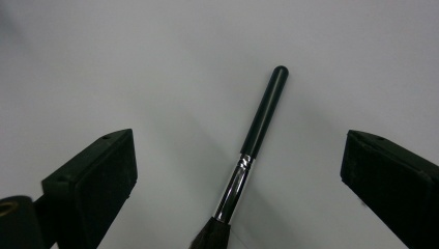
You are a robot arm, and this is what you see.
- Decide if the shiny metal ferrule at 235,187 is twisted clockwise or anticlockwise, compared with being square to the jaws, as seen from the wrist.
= clockwise
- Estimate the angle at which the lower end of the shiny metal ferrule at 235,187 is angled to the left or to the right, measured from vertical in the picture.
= left by 22 deg
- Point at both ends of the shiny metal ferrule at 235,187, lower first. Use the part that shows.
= 221,222 and 247,155
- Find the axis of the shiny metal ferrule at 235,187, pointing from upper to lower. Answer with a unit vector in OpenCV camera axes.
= (-0.40, 0.87, -0.28)
